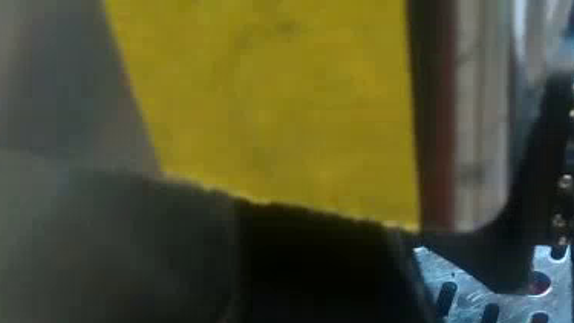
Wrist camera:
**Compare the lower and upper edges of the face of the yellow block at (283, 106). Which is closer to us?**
the upper edge

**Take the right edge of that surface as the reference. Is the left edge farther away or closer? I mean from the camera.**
farther away

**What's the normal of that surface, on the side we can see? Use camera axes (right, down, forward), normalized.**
[-0.47, 0.43, -0.78]

